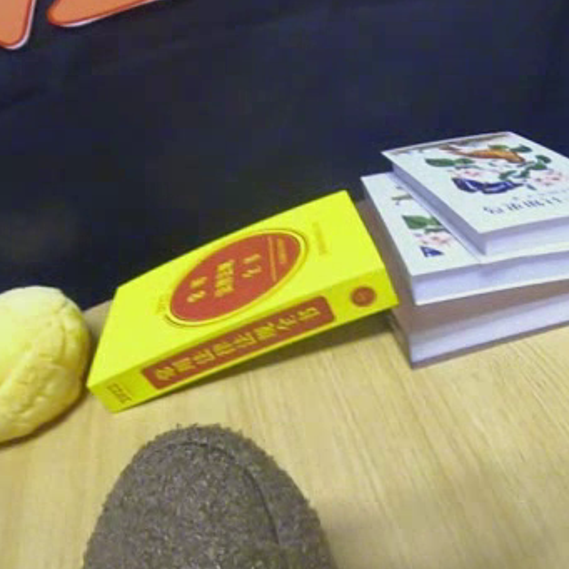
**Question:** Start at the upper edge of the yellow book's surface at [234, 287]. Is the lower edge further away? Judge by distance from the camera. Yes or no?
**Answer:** no

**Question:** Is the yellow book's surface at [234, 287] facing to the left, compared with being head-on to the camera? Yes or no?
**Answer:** yes

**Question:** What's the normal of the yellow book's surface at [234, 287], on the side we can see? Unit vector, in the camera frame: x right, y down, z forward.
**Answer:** x=-0.41, y=-0.75, z=-0.52

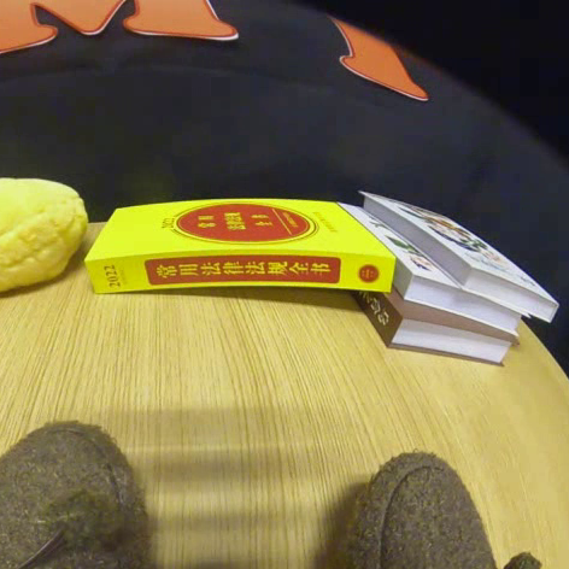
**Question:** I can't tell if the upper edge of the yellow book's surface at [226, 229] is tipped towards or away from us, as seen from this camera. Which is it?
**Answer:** away

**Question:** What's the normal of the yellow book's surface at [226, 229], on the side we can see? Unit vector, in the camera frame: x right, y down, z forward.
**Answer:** x=0.05, y=-0.86, z=-0.51

